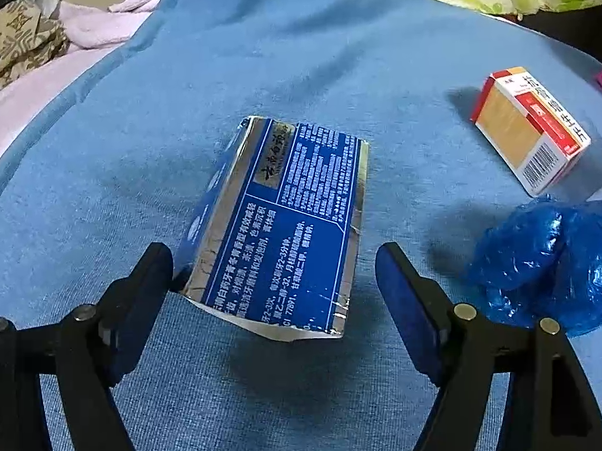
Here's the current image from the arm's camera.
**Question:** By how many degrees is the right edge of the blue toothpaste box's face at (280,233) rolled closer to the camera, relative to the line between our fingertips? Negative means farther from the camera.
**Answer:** -8

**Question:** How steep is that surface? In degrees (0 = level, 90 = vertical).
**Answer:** 12°.

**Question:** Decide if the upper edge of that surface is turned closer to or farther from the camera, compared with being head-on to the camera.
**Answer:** Farther from the camera.

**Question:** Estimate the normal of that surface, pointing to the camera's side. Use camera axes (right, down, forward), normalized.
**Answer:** x=0.22, y=-0.38, z=-0.90

